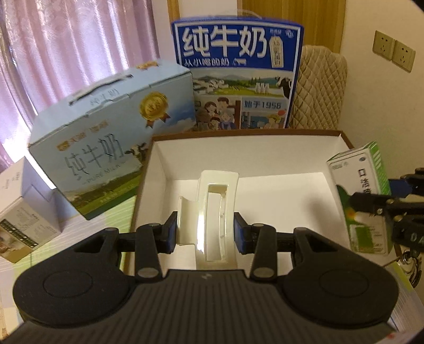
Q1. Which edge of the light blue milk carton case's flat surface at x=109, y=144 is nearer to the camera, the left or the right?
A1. Left.

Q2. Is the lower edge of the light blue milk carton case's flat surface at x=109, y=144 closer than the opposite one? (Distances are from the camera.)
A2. No.

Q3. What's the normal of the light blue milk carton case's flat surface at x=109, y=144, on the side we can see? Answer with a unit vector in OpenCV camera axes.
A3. x=0.58, y=0.61, z=-0.54

